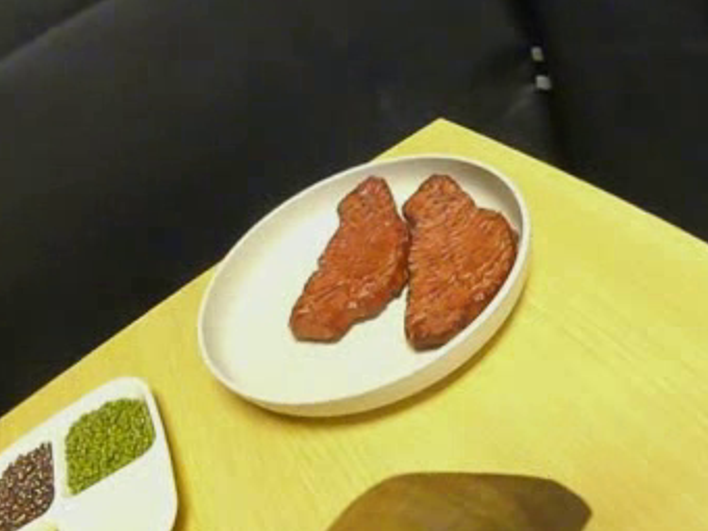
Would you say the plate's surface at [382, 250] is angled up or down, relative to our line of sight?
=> up
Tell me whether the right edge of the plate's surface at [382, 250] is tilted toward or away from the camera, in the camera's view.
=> toward
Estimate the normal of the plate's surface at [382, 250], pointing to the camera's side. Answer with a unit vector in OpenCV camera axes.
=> [-0.52, -0.64, -0.57]
